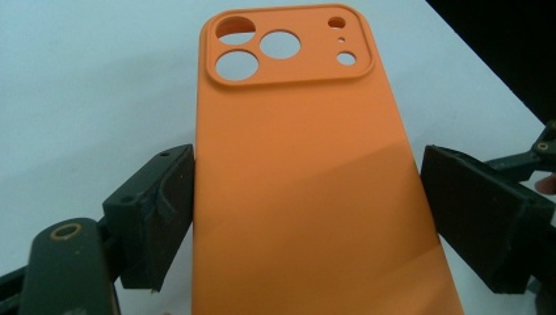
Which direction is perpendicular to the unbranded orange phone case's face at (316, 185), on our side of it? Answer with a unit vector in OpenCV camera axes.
[0.00, -0.39, -0.92]
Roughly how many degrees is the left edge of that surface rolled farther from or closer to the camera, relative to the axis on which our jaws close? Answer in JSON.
{"direction": "none", "degrees": 0}
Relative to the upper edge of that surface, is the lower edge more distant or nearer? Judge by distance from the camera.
nearer
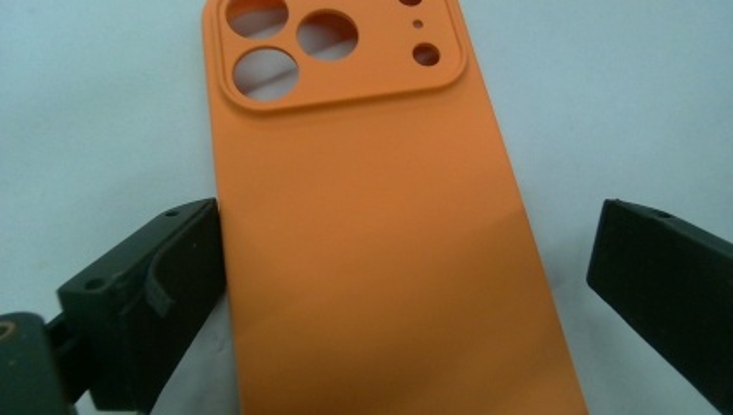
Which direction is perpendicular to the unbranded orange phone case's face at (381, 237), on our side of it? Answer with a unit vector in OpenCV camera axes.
[0.05, -0.25, -0.97]
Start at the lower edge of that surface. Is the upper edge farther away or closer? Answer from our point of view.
farther away
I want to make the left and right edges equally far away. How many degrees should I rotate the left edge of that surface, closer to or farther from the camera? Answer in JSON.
{"turn": "farther", "degrees": 5}
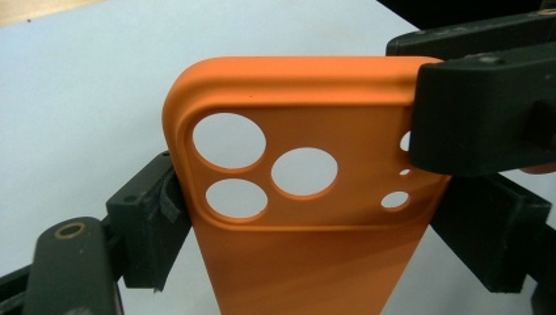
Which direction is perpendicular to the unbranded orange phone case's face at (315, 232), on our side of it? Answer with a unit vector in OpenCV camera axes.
[-0.01, 0.60, -0.80]
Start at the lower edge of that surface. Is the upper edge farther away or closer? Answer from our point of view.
closer
